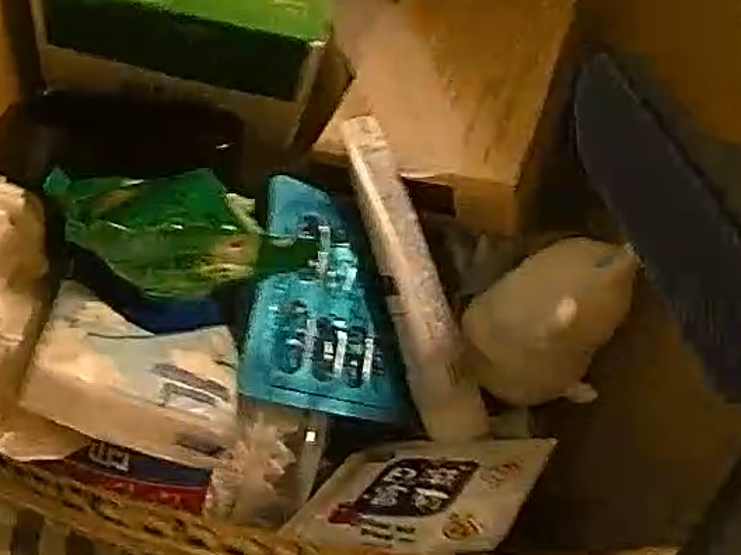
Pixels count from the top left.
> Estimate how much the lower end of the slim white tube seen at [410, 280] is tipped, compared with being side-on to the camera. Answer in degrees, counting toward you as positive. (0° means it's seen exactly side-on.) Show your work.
Ends: lower [460, 443]; upper [358, 114]
Axis, upper to lower (right, down, forward): [0.29, 0.95, 0.07]
Result: -5
